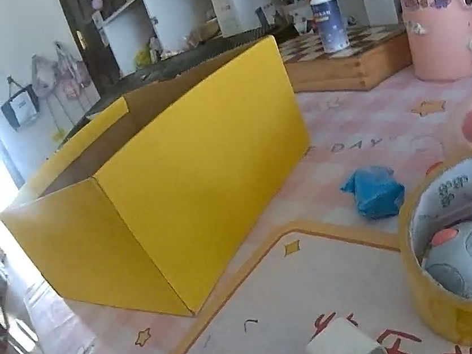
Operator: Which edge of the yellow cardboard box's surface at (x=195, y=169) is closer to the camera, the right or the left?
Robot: left
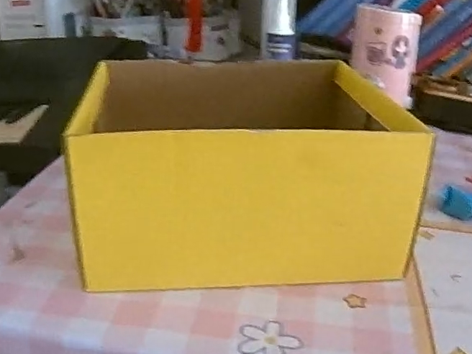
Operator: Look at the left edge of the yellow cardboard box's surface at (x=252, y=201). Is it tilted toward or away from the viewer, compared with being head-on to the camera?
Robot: toward
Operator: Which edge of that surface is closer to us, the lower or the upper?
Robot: upper
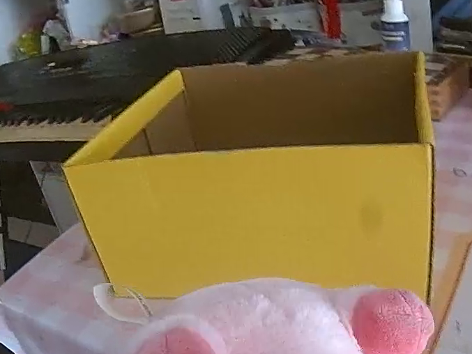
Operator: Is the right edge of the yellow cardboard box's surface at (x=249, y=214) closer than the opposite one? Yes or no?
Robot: yes
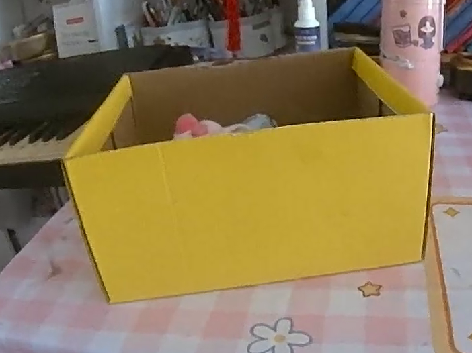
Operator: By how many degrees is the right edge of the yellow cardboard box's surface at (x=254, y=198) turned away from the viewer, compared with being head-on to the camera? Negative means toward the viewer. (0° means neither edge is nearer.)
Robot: 4
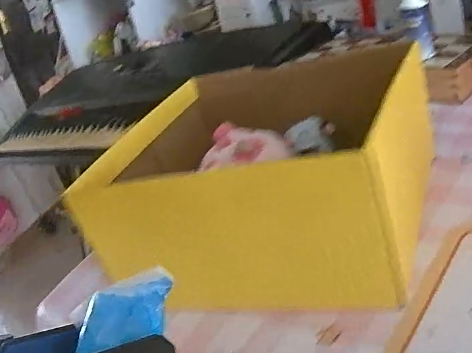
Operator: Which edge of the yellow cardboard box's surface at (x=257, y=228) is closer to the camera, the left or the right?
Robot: right
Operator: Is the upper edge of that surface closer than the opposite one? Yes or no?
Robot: yes
